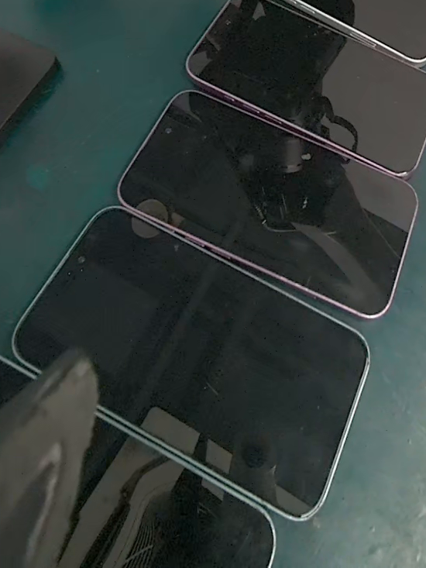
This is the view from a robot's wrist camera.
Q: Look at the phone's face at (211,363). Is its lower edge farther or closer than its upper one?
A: Closer
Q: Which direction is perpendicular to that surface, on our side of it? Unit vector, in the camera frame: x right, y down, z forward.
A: (-0.07, -0.26, -0.96)
